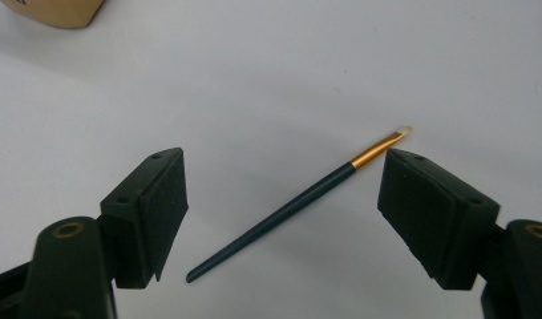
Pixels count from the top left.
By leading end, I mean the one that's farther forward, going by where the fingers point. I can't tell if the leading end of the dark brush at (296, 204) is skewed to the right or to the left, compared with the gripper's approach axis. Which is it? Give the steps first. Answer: Ends: right (408, 126); left (186, 280)
Axis, left to right (right, down, forward): [0.83, -0.55, 0.13]
Fingers: [-0.04, -0.31, 0.95]
Result: Right
